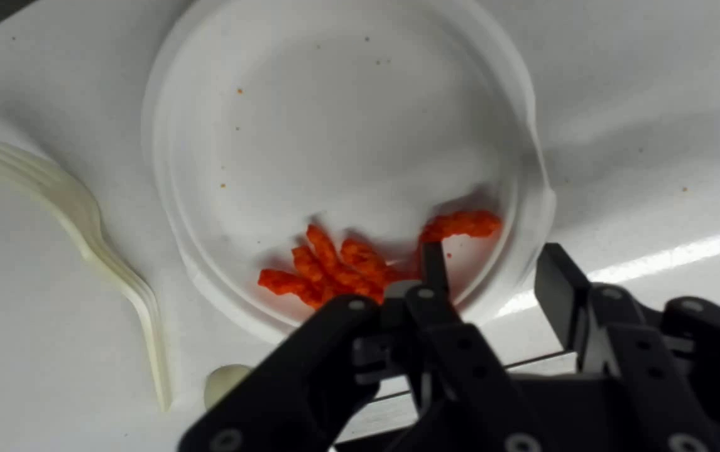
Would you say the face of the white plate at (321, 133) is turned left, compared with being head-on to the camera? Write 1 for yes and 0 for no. 1
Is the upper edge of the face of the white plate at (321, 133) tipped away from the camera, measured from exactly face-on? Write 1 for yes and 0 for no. 0
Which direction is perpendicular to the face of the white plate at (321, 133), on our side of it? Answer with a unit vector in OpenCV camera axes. [-0.20, 0.37, -0.91]
